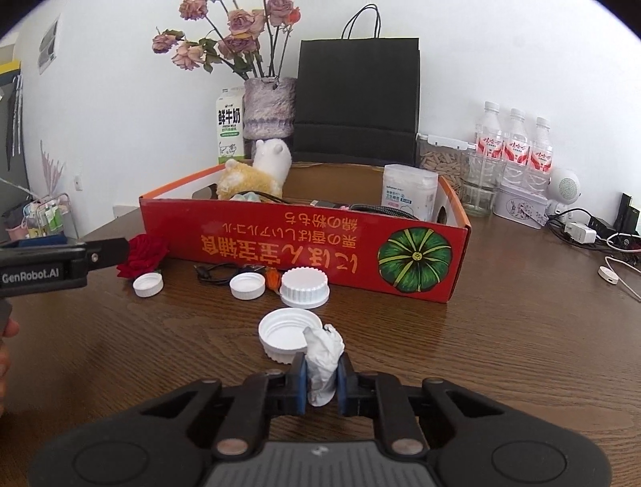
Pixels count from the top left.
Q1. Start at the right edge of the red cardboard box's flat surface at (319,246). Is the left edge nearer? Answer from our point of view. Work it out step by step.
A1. Normal (right, down, forward): x=-0.27, y=0.44, z=-0.86
Result: no

